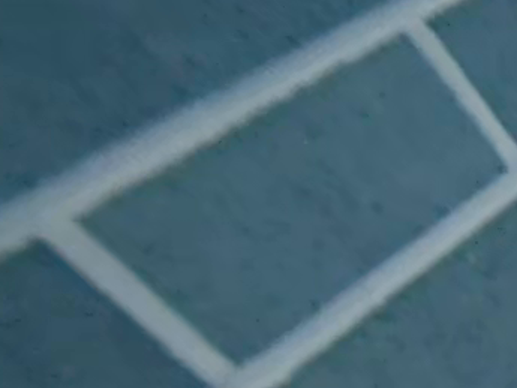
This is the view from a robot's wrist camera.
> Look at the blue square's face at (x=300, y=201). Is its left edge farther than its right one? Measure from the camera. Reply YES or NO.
NO
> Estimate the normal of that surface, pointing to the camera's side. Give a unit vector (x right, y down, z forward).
[0.51, -0.13, -0.85]
